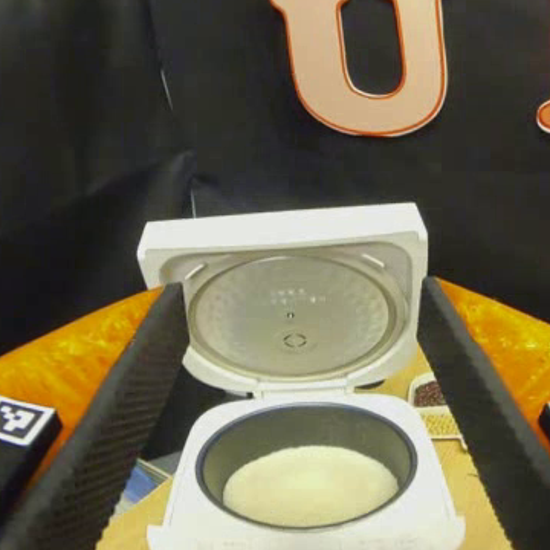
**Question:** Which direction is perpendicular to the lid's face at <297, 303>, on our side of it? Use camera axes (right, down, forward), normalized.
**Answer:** x=-0.14, y=0.69, z=-0.71

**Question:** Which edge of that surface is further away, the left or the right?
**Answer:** Left.

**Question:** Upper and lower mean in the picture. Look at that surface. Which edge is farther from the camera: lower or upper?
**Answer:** Lower.

